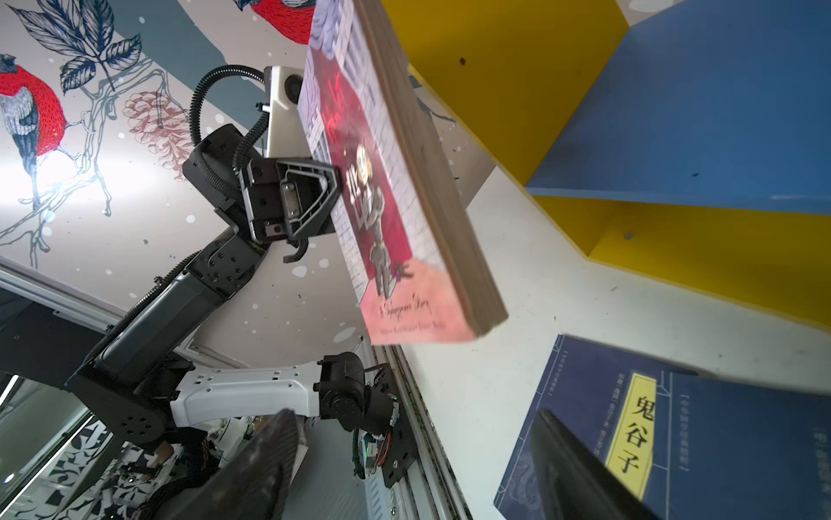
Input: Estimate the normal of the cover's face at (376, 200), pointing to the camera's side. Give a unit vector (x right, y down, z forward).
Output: [-0.82, 0.24, -0.52]
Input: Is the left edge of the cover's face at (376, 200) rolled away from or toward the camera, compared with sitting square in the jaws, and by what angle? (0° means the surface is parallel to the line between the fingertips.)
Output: away from the camera by 56 deg
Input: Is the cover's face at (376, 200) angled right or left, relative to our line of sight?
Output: left
